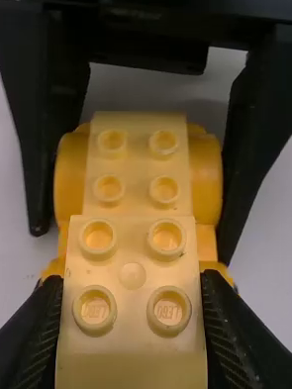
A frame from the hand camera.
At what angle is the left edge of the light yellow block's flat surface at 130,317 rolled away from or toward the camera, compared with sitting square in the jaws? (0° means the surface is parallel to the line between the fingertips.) Away by 3°.
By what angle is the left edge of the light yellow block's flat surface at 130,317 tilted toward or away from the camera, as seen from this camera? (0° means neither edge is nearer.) Away by 3°.
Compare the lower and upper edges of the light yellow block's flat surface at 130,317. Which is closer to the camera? Lower.
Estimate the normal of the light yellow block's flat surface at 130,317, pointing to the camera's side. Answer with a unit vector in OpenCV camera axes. x=-0.02, y=-0.47, z=-0.88
